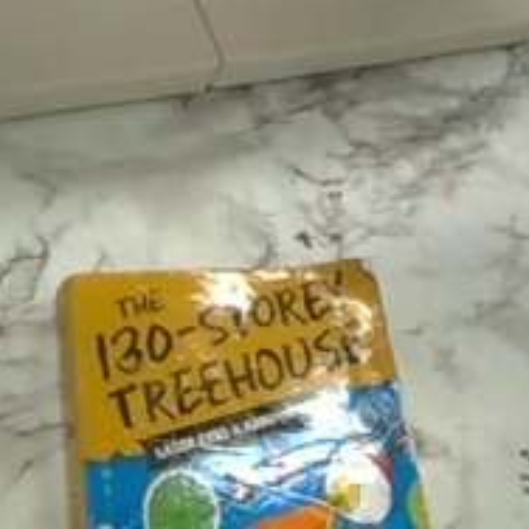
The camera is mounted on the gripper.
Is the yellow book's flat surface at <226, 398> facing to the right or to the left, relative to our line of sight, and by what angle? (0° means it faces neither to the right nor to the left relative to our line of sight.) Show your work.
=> Normal (right, down, forward): [0.34, -0.41, -0.85]
Result: Right by 19 degrees.
